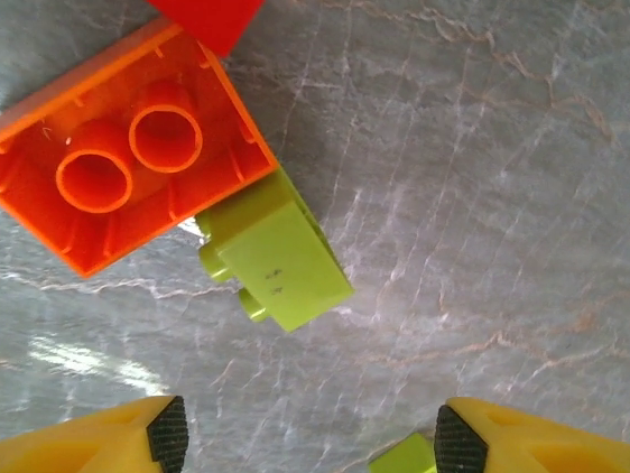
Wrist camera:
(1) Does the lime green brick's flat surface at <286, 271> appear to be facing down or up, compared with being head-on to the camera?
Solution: Down
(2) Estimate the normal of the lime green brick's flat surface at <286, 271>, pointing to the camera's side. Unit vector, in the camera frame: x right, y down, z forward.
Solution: [0.27, 0.54, -0.80]
